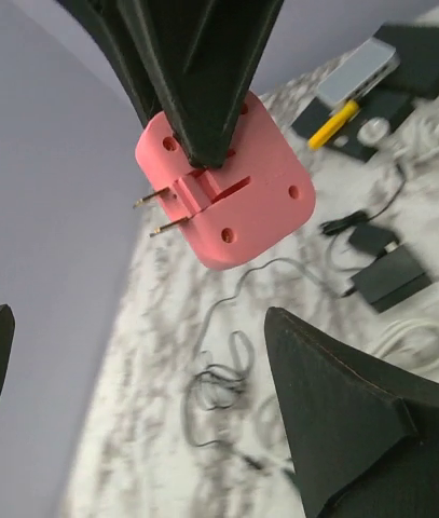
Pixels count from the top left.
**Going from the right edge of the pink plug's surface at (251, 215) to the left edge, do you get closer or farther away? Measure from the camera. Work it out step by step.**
Normal (right, down, forward): x=0.41, y=-0.17, z=-0.90
Result: Closer

